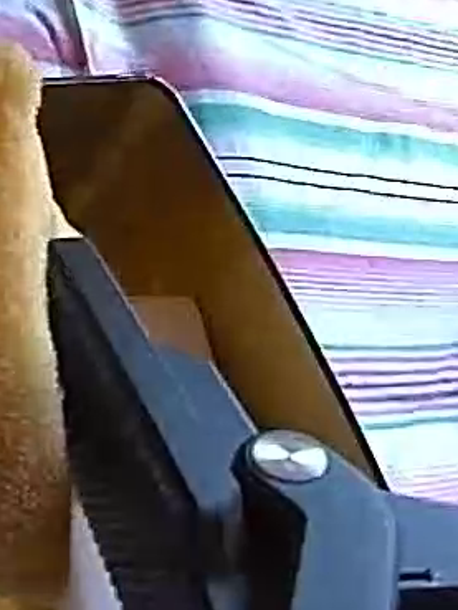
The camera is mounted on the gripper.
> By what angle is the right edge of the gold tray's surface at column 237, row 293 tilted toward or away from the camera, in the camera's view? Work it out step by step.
Normal (right, down, forward): [-0.66, 0.18, -0.73]
Result: Toward by 42 degrees
